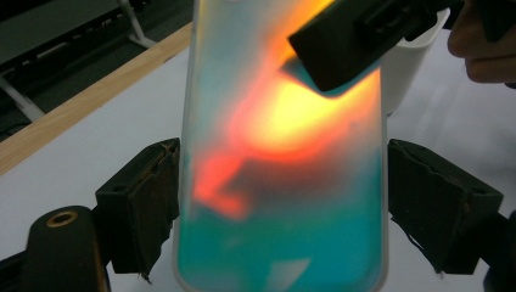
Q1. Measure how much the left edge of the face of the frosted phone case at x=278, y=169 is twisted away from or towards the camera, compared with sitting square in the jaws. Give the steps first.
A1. Normal (right, down, forward): (-0.03, -0.10, -0.99)
Line between the fingertips: (1.00, 0.00, 0.00)
Result: 2° away from the camera

